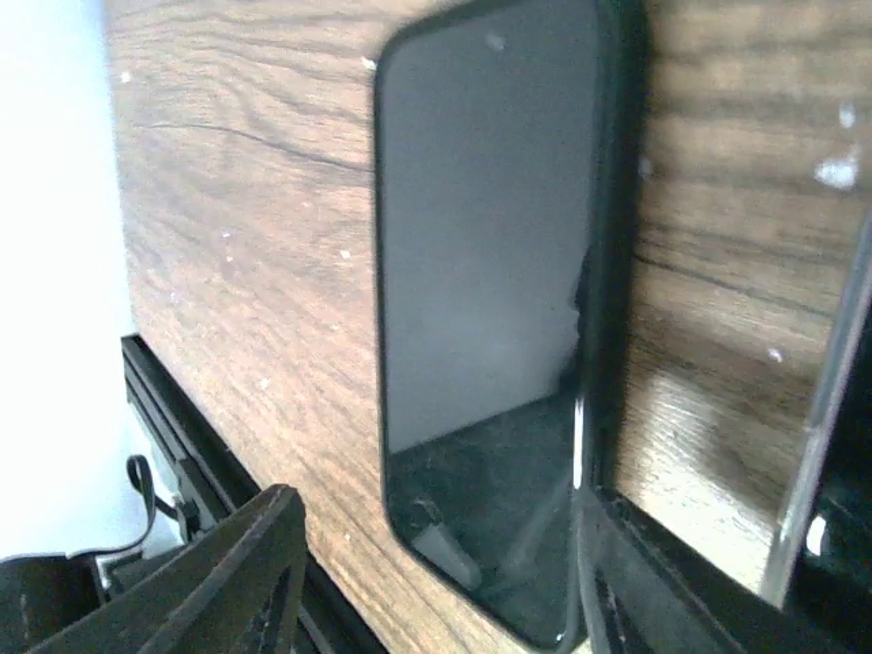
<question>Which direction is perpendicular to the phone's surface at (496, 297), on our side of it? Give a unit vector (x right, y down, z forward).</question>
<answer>(-0.74, 0.16, -0.65)</answer>
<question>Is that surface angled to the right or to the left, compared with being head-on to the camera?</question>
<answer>left</answer>
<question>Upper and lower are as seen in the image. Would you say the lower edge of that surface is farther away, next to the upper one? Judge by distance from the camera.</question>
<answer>yes</answer>
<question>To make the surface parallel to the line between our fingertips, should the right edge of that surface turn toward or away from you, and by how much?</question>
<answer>turn it 47 degrees away from me</answer>
